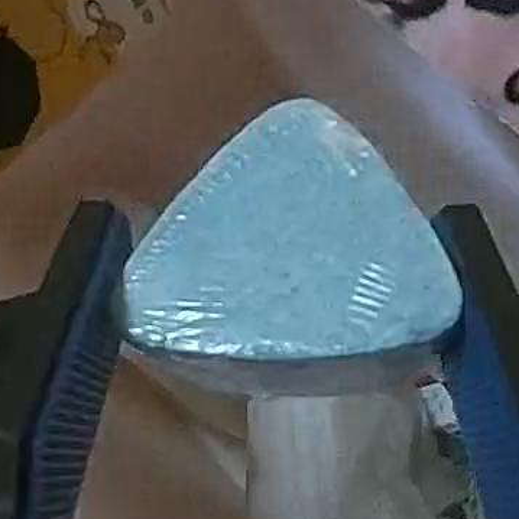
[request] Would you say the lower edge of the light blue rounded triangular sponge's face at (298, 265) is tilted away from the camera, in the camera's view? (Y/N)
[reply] N
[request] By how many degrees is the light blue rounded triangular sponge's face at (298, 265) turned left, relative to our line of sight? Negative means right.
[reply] 11
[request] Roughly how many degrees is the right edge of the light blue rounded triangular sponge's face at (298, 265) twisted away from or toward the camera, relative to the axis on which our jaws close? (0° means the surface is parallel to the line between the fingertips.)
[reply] 11° toward.
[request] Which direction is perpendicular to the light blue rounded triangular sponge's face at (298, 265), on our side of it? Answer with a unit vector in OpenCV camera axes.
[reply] x=-0.20, y=-0.48, z=-0.86
